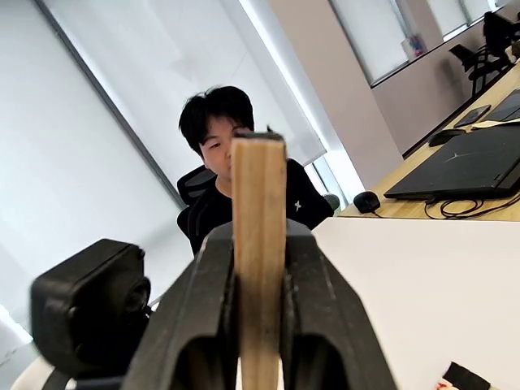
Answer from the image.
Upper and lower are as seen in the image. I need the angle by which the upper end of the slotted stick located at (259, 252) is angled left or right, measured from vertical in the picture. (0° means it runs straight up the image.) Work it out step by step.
Ends: upper (261, 138); lower (258, 389)
Result: Right by 1°.
